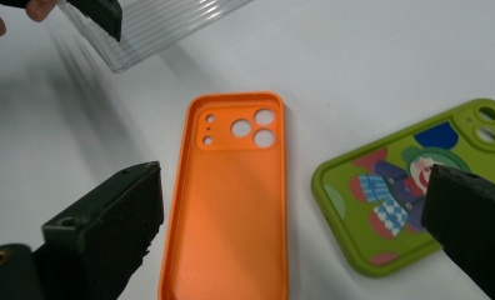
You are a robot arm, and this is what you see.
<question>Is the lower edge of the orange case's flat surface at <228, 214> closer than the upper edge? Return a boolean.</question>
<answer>true</answer>
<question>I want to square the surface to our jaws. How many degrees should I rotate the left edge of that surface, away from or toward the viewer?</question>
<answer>turn it toward the viewer by 7 degrees</answer>
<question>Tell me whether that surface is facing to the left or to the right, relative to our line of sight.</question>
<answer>left</answer>
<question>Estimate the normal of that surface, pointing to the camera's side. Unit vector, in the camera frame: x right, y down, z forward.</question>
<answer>[-0.16, -0.46, -0.87]</answer>
